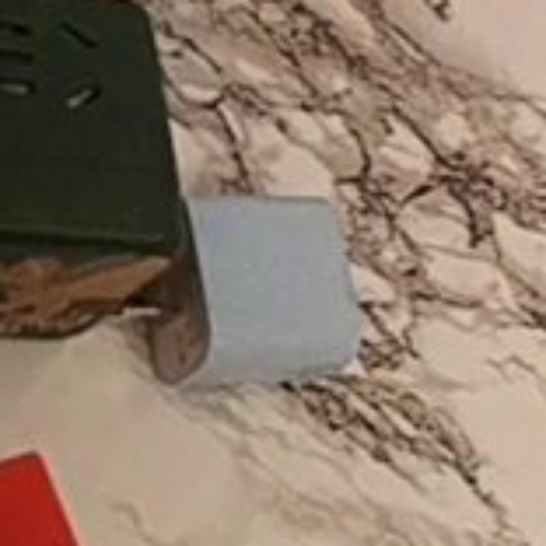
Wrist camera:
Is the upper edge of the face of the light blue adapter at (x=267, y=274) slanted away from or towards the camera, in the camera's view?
away
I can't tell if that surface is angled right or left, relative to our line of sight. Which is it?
right
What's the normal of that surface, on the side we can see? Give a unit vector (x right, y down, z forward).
x=0.52, y=-0.36, z=-0.77
